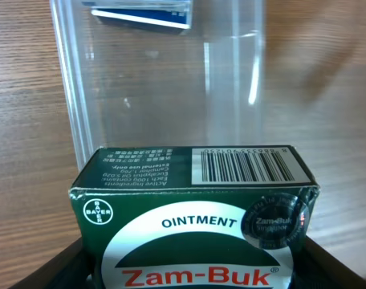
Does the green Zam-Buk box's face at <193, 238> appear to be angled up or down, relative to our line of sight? Down
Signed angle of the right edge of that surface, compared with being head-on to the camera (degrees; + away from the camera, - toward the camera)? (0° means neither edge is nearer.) 0
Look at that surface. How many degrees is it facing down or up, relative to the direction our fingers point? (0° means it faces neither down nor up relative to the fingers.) Up by 2°
